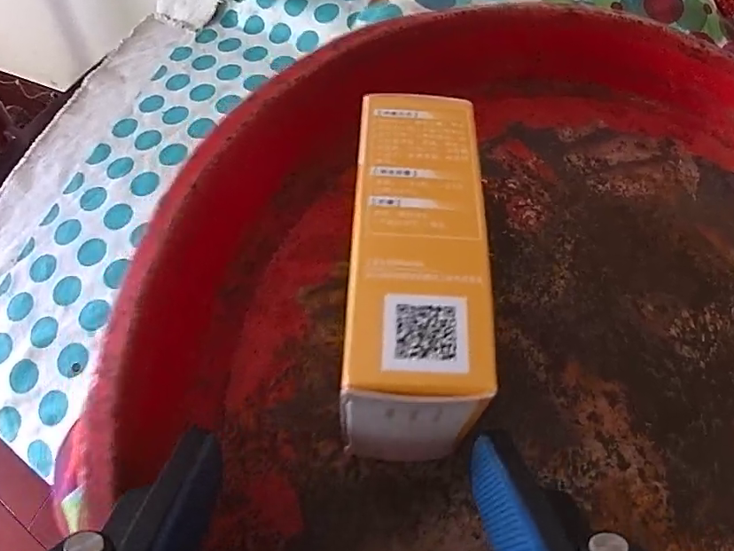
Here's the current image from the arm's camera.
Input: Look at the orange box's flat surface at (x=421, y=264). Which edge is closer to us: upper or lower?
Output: lower
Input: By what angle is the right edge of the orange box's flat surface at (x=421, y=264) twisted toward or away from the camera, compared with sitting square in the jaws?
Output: 3° toward
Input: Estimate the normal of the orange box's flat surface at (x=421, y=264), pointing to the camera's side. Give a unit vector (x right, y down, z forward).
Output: x=0.00, y=-0.52, z=-0.85
